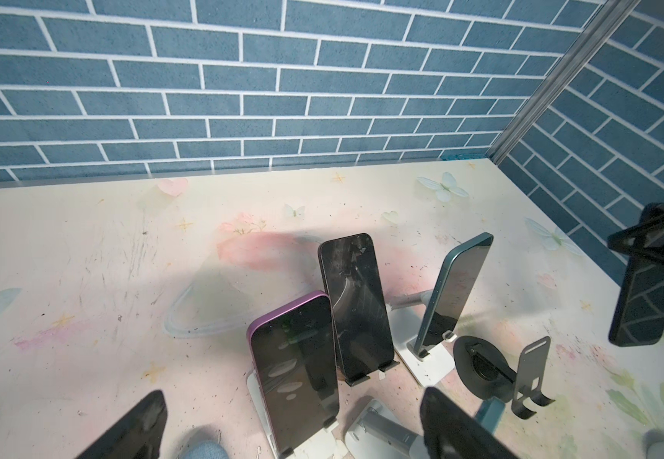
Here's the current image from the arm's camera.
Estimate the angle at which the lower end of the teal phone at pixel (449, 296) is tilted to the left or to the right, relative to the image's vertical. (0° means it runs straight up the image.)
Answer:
24 degrees to the left.
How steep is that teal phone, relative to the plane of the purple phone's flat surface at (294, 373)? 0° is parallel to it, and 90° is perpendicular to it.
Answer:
10 degrees.
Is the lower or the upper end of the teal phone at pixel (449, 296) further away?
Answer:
The lower end.
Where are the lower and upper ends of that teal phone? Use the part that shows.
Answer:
(421, 359) and (479, 230)
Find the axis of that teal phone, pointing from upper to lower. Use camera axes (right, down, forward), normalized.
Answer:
(-0.13, 0.89, 0.44)
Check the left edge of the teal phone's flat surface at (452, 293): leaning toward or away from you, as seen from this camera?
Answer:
Toward me.
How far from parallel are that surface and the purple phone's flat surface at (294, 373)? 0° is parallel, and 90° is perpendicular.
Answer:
10 degrees.
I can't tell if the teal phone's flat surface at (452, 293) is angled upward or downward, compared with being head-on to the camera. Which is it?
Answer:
Downward.
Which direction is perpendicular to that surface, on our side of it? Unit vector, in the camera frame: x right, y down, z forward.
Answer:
(0.54, 0.43, -0.72)
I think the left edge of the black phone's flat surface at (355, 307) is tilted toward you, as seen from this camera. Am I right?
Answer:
Yes.
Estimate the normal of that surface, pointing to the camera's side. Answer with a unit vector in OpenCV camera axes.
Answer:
(0.46, -0.12, -0.88)
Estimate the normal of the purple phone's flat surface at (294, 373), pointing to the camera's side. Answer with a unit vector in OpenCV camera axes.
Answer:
(0.61, 0.26, -0.75)
